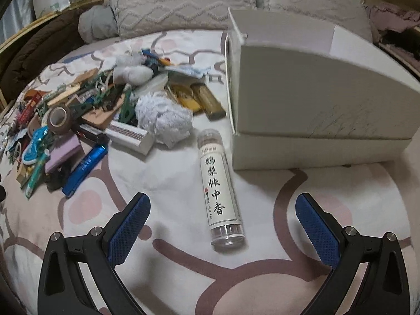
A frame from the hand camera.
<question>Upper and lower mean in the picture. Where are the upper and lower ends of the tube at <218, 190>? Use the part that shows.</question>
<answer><208, 128> and <230, 250></answer>
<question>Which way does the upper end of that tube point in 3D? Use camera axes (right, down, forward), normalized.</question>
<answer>(-0.13, -0.79, 0.60)</answer>
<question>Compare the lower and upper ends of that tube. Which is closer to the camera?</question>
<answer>The lower end.</answer>
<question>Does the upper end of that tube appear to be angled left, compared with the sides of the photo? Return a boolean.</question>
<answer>True</answer>
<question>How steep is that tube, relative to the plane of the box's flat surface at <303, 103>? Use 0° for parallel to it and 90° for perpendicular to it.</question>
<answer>79°.</answer>
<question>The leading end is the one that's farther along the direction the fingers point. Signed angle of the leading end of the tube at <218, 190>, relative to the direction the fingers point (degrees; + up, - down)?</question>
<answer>34</answer>
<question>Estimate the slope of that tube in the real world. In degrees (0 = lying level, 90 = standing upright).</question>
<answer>2°.</answer>
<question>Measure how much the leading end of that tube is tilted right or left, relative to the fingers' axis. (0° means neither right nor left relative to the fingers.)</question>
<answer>12° left.</answer>
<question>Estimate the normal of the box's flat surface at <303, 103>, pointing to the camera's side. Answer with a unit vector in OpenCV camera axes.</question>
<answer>(-0.07, 0.79, -0.61)</answer>
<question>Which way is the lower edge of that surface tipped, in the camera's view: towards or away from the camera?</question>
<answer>Away from the camera.</answer>
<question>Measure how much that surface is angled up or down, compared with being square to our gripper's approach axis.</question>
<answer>33° down.</answer>
